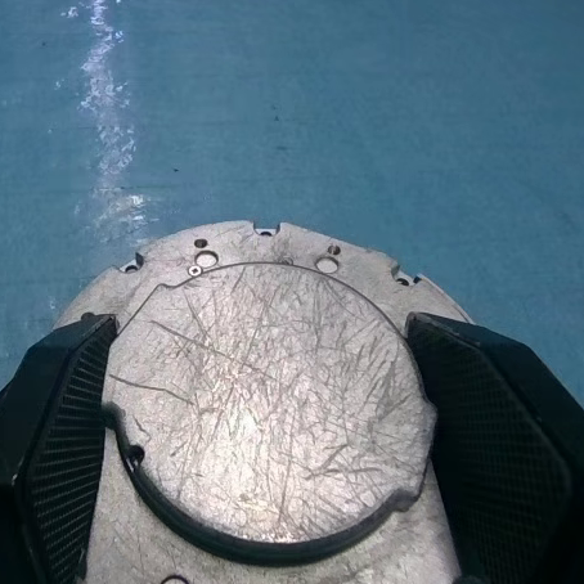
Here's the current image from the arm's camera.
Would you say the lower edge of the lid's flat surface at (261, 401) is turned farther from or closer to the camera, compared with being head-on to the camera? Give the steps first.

Normal (right, down, forward): (0.10, -0.61, -0.79)
Result: closer to the camera

